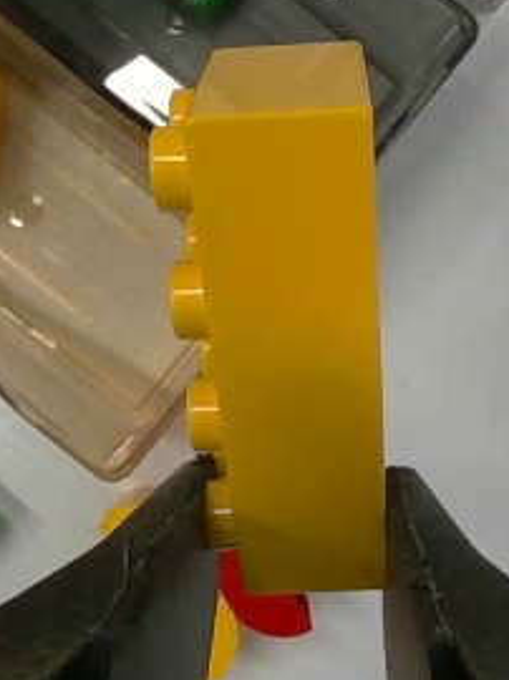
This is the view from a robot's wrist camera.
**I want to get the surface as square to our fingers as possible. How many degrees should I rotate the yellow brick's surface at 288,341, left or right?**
Turn it left by 4°.

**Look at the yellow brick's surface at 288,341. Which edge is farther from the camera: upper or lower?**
Lower.

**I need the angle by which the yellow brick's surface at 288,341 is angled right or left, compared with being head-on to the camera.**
Right by 2°.

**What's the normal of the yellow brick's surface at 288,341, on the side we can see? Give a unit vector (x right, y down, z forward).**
[-0.01, 0.52, -0.86]

